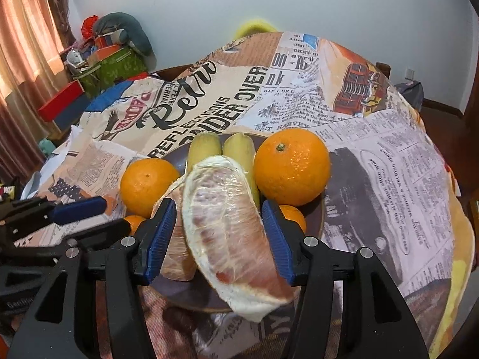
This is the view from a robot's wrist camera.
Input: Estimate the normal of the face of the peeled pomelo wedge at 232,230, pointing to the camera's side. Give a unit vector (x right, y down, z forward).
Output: x=0.22, y=-0.37, z=-0.90
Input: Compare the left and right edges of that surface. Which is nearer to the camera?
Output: The left edge.
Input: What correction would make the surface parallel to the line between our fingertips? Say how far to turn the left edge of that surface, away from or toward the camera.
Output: Turn it 7° away from the camera.
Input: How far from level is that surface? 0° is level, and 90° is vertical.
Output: 25°.
